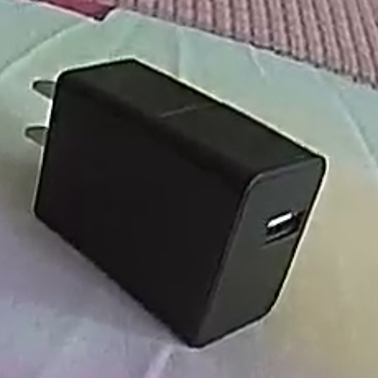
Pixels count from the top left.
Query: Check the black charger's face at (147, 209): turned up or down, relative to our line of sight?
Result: Down
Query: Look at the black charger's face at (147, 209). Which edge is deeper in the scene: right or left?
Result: Left
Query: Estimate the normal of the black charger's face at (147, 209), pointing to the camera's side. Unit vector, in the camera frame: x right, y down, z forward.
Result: [-0.61, 0.16, -0.77]
